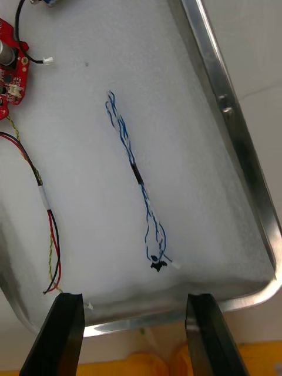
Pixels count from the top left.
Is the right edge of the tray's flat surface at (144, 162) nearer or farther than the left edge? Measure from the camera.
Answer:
Nearer.
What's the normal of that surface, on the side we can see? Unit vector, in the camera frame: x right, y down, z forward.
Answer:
(-0.18, 0.21, -0.96)
